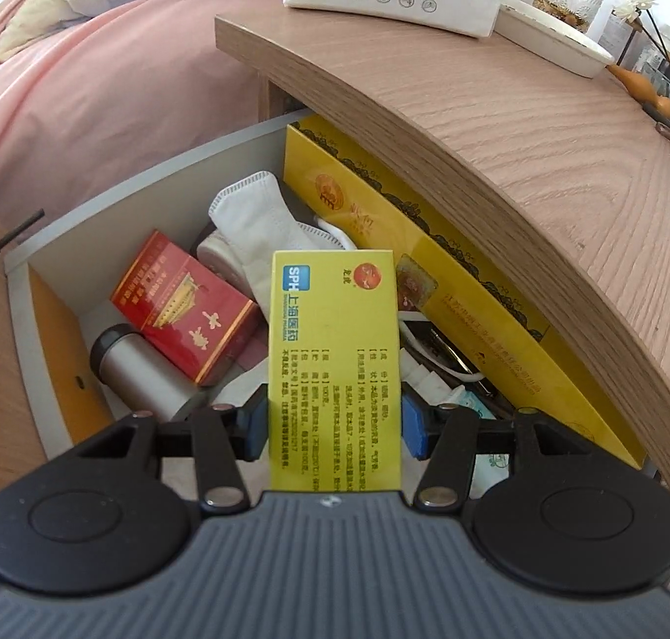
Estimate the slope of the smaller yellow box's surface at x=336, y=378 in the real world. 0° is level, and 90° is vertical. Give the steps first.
Normal (right, down, forward): (0.03, -0.21, -0.98)
Up: (0.10, -0.45, -0.89)
Result: 15°
